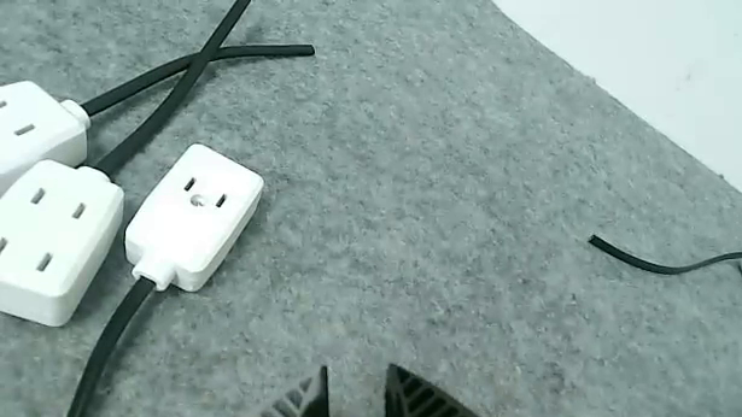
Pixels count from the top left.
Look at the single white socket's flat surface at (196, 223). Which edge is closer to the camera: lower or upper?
the lower edge

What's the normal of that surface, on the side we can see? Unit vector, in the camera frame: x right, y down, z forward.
(0.36, -0.55, -0.76)

